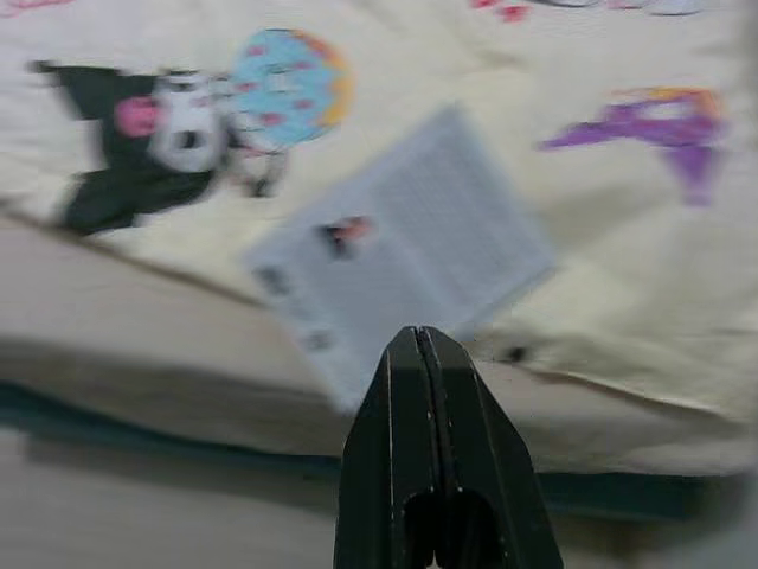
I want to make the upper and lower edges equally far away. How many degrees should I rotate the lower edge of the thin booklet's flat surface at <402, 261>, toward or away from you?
Turn it 2 degrees away from me
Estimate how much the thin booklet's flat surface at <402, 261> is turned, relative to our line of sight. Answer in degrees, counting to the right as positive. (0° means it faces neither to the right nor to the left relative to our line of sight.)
4
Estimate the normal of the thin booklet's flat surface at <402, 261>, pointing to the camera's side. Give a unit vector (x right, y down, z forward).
(0.02, 0.00, -1.00)
